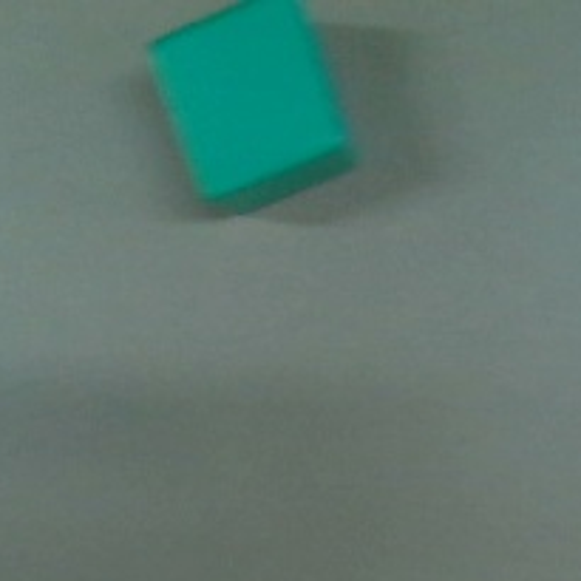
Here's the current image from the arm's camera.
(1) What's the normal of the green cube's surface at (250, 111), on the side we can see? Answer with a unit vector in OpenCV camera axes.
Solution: [-0.22, 0.01, -0.98]
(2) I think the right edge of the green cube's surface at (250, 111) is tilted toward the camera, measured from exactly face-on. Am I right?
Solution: yes
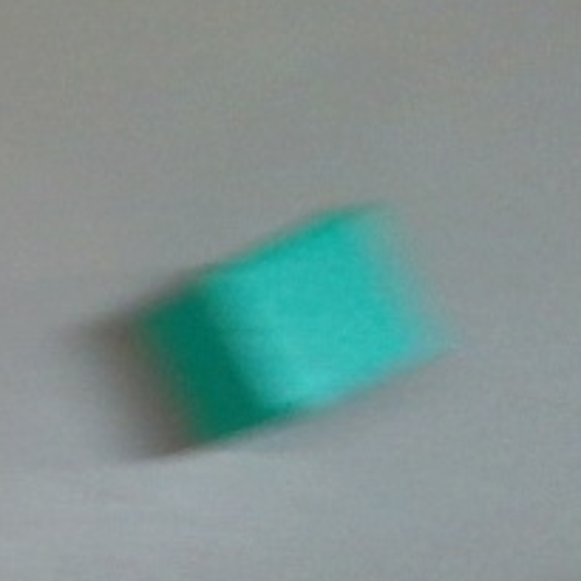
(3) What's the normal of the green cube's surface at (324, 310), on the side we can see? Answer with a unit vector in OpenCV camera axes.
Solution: [0.47, -0.28, -0.84]
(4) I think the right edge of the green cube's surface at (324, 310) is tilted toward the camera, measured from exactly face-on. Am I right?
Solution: no
